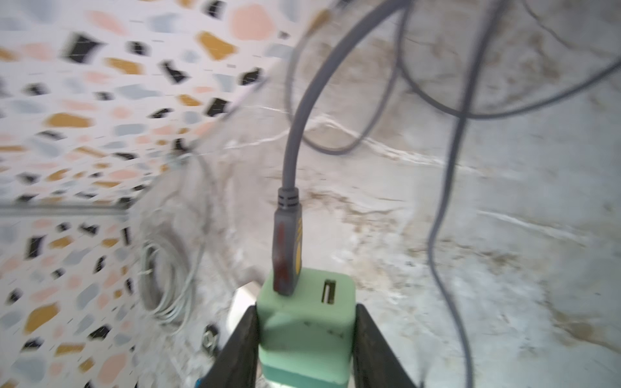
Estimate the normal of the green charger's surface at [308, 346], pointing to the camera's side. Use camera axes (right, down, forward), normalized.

(-0.16, 0.23, -0.96)

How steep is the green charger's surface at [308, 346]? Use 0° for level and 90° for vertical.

29 degrees

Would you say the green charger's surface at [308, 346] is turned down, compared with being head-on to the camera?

Yep

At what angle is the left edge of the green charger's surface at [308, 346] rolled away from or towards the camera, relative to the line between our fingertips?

Away by 10 degrees

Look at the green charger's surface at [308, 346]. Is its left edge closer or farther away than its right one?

Farther away

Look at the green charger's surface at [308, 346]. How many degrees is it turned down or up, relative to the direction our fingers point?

Up by 13 degrees

